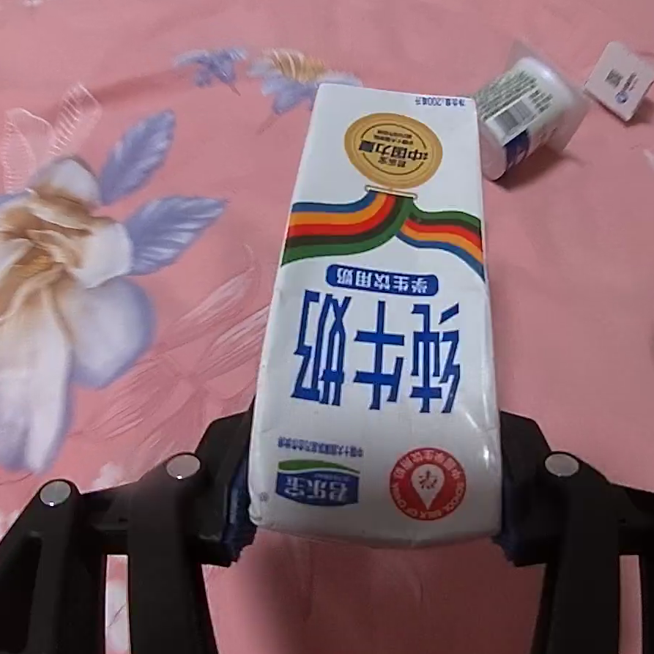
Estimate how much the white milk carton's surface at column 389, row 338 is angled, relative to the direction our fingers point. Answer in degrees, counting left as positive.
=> -4
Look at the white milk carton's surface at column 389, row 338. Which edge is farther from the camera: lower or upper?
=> Upper.
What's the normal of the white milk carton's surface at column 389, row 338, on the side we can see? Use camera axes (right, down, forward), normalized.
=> [-0.04, -0.38, -0.92]
